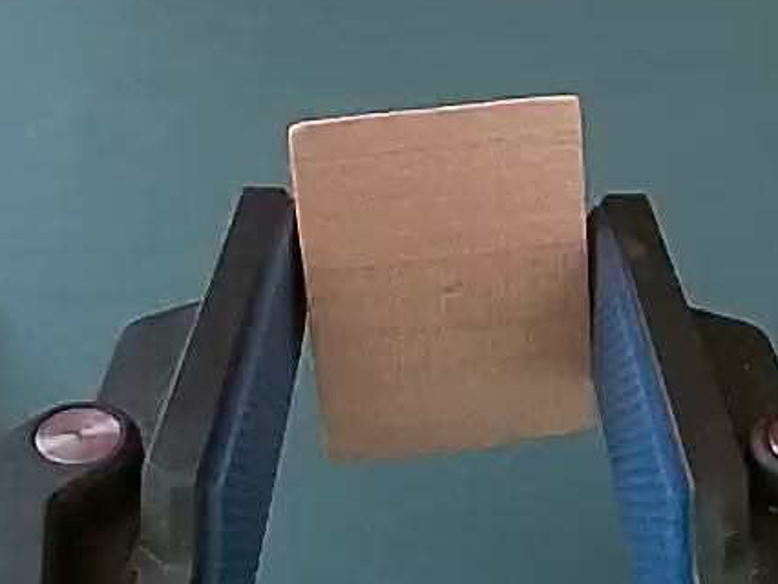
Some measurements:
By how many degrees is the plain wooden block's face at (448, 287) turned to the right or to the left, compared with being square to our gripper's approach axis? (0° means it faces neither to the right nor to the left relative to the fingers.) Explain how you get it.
Normal (right, down, forward): x=0.01, y=0.34, z=-0.94
Fingers: x=0.04, y=-0.55, z=0.84
Result: 3° to the right
